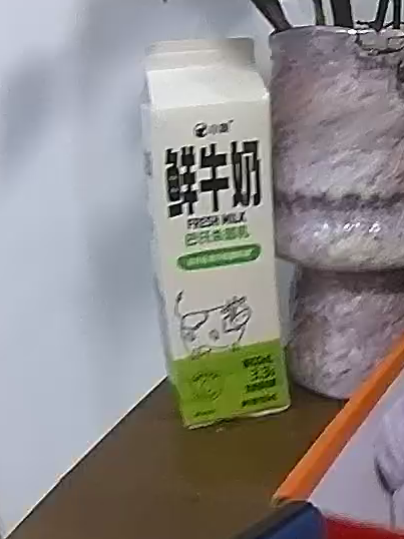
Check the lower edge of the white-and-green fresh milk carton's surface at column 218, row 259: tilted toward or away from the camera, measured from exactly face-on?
Away

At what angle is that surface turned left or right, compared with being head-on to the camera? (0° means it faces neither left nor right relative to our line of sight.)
11 deg right

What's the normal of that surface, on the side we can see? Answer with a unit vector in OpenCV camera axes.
(0.17, 0.23, -0.96)

